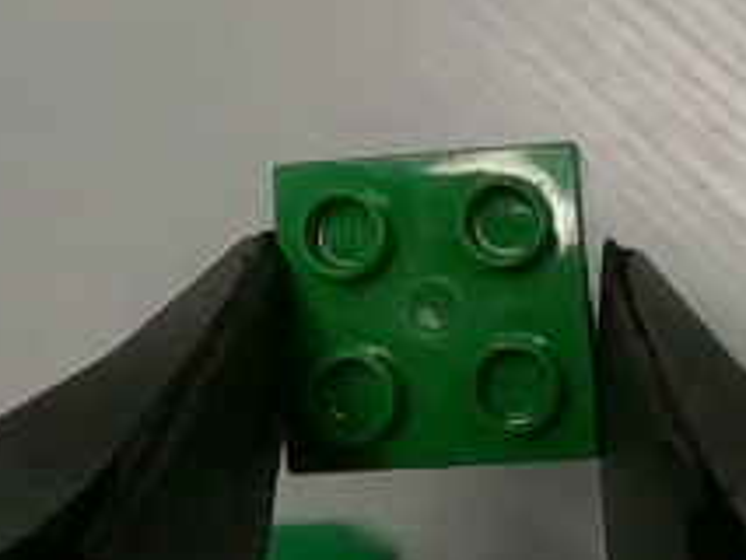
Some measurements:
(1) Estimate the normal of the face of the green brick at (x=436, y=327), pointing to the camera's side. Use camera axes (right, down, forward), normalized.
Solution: x=-0.12, y=0.05, z=-0.99
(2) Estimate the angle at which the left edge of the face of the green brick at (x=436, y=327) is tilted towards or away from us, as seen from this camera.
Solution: Away from us by 4 degrees
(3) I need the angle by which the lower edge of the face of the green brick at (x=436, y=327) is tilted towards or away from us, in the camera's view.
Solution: Away from us by 5 degrees
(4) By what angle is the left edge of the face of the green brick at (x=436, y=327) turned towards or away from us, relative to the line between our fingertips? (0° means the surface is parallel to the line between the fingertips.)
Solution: Away from us by 1 degree
